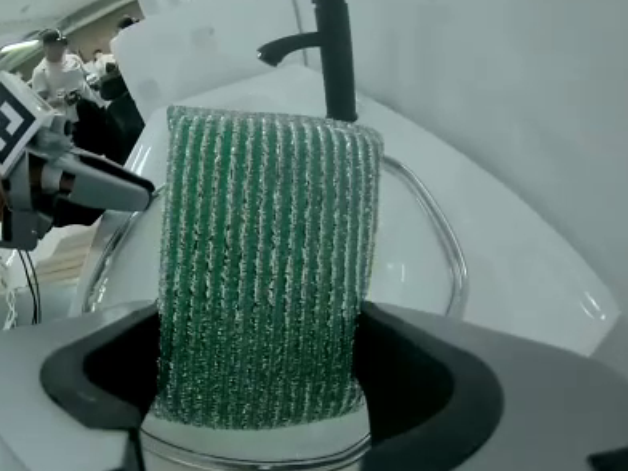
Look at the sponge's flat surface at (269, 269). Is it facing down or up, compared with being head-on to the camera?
down
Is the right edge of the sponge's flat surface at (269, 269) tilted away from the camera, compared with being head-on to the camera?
yep
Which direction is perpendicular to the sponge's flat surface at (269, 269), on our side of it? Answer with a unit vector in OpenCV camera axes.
[0.32, 0.07, -0.95]
